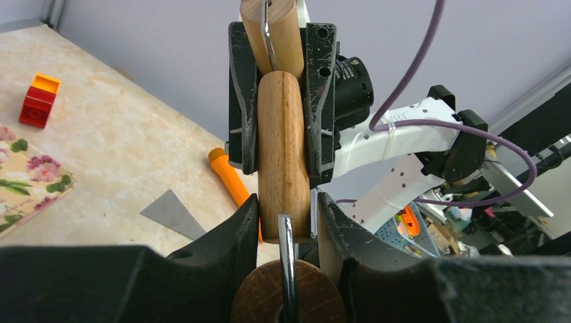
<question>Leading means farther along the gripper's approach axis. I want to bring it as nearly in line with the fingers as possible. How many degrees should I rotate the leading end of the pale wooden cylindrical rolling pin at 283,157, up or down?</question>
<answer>turn it 14 deg down</answer>
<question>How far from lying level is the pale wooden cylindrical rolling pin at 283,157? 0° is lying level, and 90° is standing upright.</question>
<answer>21 deg</answer>
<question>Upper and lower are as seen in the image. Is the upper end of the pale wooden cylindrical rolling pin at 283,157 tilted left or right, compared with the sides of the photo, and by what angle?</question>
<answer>2 deg left</answer>
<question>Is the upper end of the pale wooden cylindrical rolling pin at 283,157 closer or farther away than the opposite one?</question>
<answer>farther away</answer>
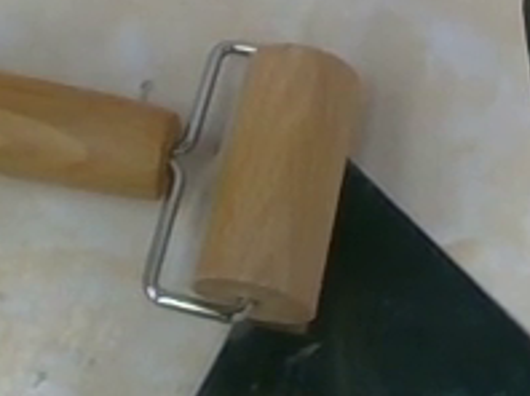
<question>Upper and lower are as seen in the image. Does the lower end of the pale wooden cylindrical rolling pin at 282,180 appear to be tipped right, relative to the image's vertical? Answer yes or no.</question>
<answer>no</answer>
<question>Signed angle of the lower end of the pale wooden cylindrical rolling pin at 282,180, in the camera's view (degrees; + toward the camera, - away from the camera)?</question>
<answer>16</answer>
